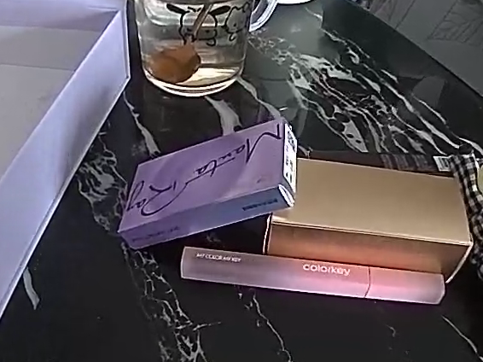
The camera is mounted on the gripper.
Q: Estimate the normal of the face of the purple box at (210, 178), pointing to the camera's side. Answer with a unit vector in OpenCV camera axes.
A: x=-0.44, y=-0.66, z=-0.61
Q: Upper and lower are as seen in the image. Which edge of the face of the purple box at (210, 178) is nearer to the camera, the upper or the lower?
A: Lower
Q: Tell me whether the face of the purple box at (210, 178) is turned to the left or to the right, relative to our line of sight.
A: Left
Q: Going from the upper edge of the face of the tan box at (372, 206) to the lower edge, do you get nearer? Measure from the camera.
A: Yes
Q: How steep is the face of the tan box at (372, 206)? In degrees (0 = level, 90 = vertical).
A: 4 deg
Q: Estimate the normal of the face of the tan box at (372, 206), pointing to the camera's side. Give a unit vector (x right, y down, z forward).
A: x=0.04, y=-0.65, z=-0.76
